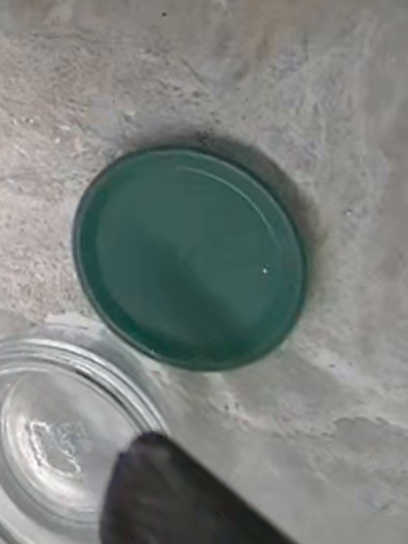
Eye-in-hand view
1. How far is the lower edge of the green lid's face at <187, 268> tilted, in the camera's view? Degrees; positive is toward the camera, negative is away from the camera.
-2
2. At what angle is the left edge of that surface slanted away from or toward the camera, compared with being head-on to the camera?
0 deg.
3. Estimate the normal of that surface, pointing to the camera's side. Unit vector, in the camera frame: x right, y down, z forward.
[0.02, 0.03, -1.00]
